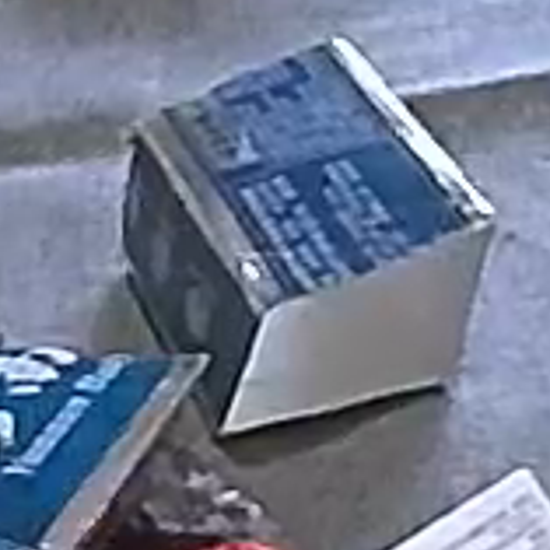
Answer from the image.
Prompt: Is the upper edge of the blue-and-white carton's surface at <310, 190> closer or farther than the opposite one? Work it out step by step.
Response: Normal (right, down, forward): x=-0.12, y=-0.77, z=-0.63
Result: farther

